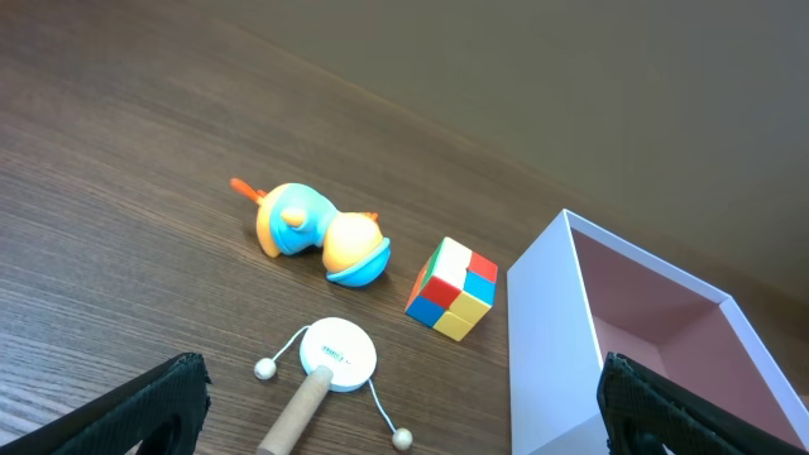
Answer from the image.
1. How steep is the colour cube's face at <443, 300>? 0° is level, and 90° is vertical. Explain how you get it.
Normal (right, down, forward): (-0.25, 0.54, -0.80)
Up: (0.41, -0.69, -0.59)
Result: 90 degrees
